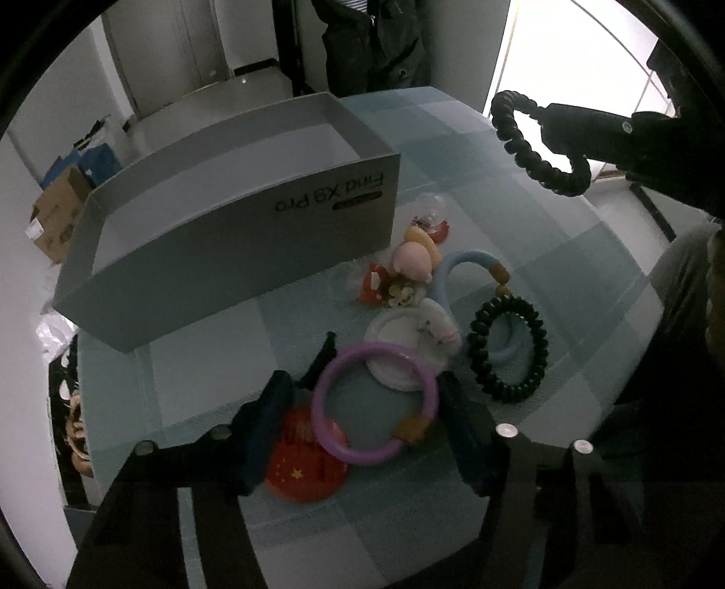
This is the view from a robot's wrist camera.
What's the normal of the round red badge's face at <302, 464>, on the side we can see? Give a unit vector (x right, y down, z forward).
[0.04, -0.49, -0.87]

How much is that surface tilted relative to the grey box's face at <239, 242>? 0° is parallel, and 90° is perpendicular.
88 degrees

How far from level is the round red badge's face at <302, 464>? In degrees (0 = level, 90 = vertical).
2 degrees

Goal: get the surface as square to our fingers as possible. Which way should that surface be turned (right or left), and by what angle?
Turn it 2 degrees left

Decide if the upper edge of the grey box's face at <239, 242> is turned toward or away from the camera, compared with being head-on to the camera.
Toward the camera

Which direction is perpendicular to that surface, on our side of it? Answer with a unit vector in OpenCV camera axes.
[0.41, 0.79, -0.46]

